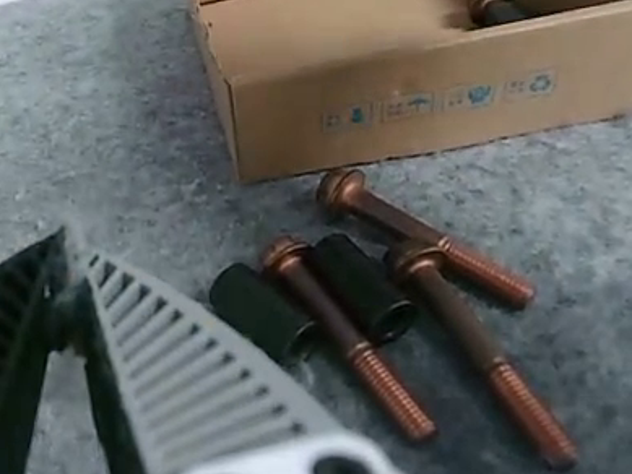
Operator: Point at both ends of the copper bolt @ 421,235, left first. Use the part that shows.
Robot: 323,177 and 531,299
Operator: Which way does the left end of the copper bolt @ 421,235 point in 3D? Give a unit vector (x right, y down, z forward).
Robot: x=-0.77, y=-0.51, z=0.38
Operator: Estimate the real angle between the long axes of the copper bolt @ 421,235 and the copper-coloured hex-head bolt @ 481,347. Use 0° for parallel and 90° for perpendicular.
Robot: 26 degrees
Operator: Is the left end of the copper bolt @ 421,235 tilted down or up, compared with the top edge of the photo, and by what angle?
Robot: up by 30 degrees
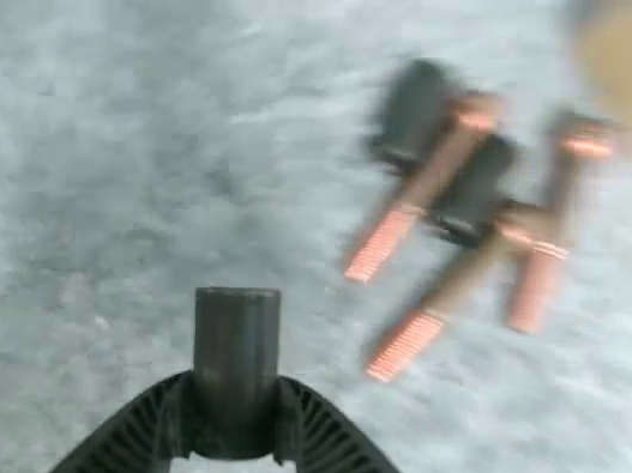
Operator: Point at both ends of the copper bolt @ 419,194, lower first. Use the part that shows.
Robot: 351,280 and 496,97
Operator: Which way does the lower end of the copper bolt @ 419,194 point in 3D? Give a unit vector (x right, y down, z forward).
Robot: x=-0.61, y=0.79, z=-0.09
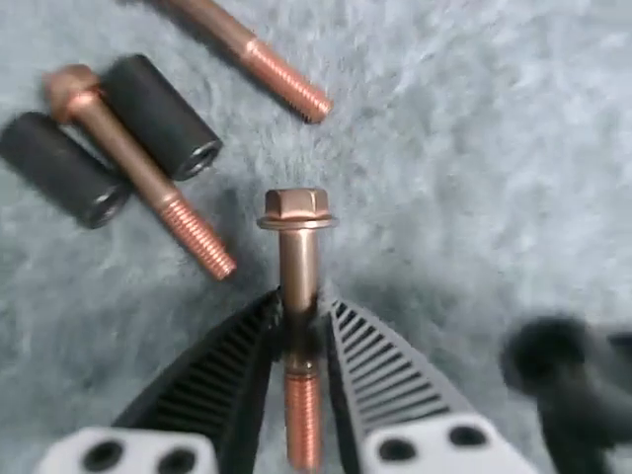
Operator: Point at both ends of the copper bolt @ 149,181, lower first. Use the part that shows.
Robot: 230,273 and 53,71
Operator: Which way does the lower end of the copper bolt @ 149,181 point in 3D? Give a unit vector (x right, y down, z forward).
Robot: x=0.62, y=0.76, z=0.17
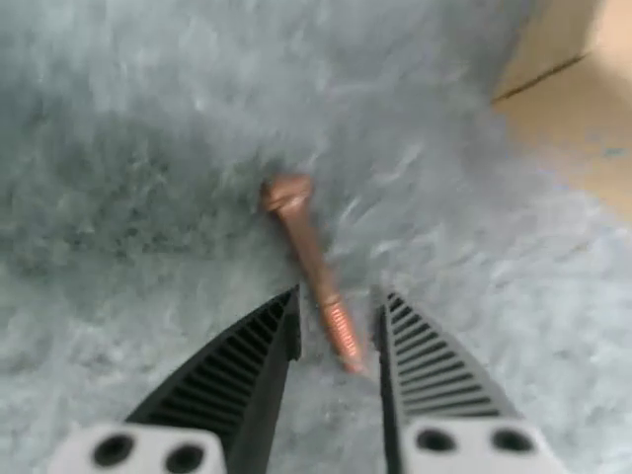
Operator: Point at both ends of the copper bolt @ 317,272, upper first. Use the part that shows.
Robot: 277,174 and 358,374
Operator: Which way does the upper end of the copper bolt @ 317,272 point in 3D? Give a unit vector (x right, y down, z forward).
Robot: x=-0.38, y=-0.93, z=-0.02
